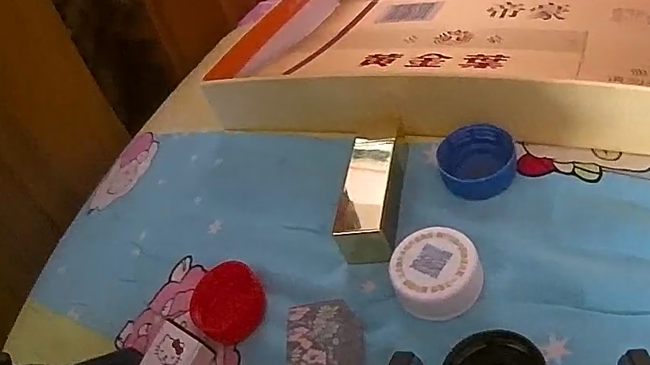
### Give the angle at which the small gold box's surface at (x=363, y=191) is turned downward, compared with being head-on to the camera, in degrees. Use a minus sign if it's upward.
-44

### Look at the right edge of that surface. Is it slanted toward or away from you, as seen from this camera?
Toward

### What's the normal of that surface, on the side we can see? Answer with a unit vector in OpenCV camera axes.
[-0.37, -0.67, -0.64]

